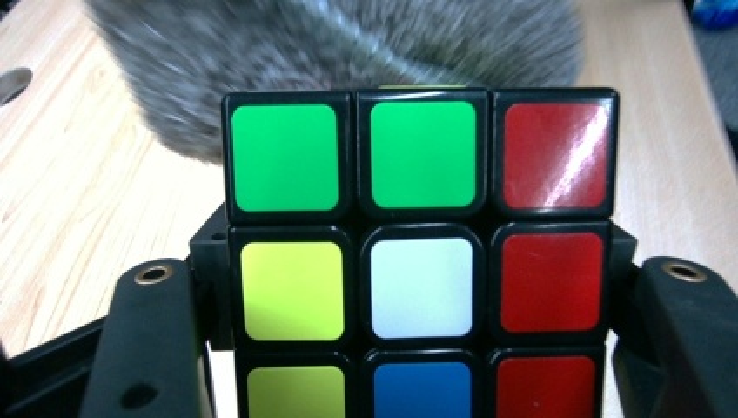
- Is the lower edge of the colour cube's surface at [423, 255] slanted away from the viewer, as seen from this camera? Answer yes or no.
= Yes
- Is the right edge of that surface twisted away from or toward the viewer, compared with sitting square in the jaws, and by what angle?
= Toward the viewer by 2 degrees
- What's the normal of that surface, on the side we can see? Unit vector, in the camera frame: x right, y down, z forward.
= x=-0.03, y=0.10, z=-0.99
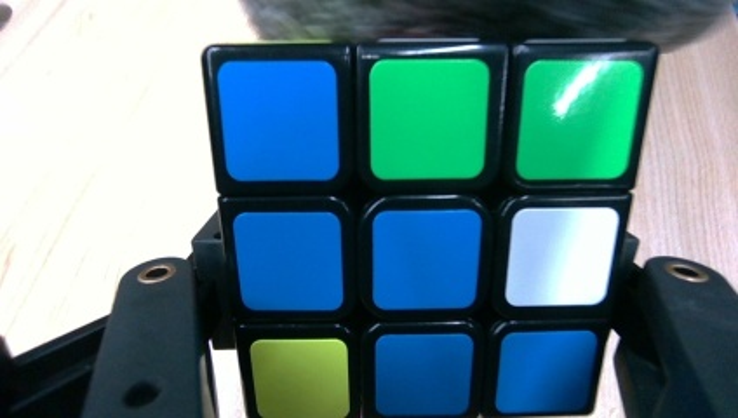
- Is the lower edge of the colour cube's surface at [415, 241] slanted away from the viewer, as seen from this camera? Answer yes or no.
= Yes
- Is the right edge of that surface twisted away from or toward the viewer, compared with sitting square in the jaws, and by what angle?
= Toward the viewer by 1 degree
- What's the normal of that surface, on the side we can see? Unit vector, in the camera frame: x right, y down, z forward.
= x=-0.02, y=0.25, z=-0.97
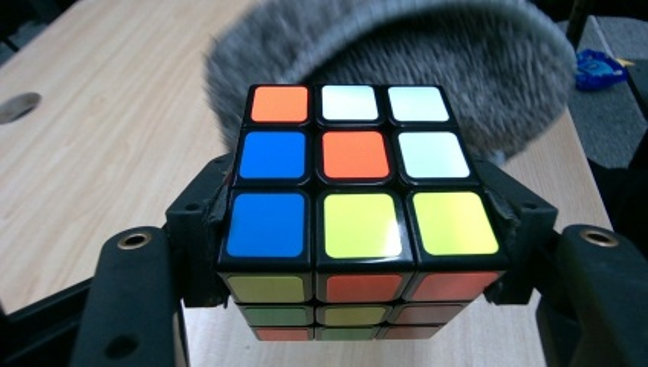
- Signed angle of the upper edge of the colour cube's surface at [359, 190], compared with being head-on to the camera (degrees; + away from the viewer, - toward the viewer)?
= 29
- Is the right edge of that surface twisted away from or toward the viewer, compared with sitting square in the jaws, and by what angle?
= 0 degrees
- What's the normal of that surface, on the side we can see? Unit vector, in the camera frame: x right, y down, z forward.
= x=0.00, y=-0.50, z=-0.87
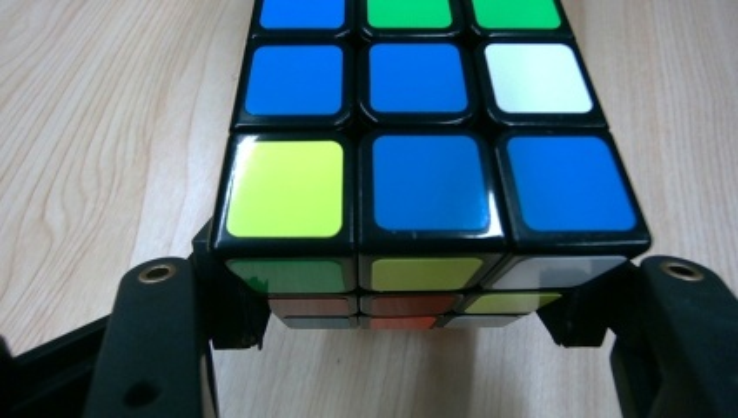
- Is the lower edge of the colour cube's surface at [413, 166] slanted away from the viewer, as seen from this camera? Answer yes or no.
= No
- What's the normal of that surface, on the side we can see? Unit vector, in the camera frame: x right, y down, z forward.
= x=0.00, y=-0.40, z=-0.92
